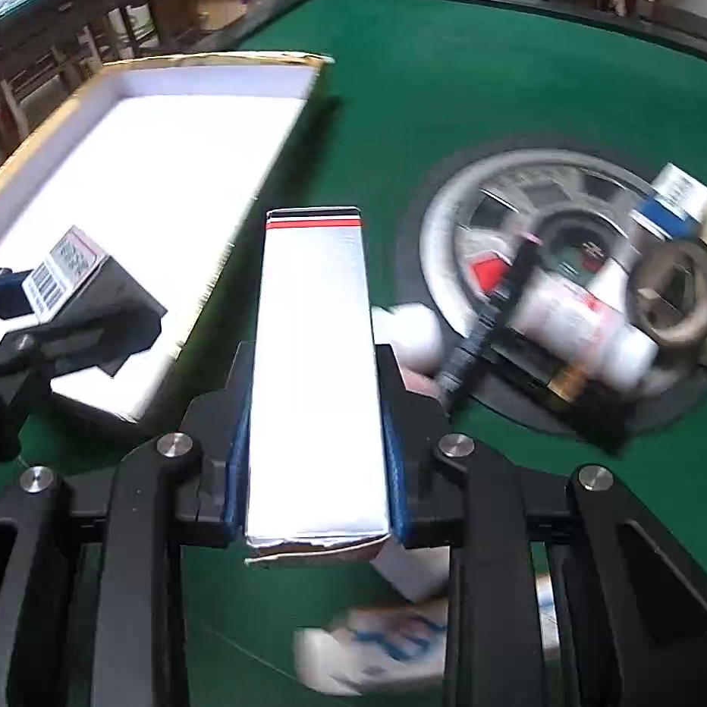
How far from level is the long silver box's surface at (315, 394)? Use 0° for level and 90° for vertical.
6°
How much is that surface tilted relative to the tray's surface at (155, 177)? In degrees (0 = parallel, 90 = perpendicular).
6°
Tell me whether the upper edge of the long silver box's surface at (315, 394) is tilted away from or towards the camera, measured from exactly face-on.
Away
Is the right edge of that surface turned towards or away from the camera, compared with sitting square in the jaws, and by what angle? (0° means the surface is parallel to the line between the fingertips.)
Towards by 3°
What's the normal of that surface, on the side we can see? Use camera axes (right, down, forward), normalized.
x=0.02, y=-0.54, z=-0.84
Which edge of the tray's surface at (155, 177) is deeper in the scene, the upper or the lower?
Upper
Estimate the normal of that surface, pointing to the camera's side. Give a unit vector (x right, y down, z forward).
x=-0.03, y=-0.46, z=-0.89
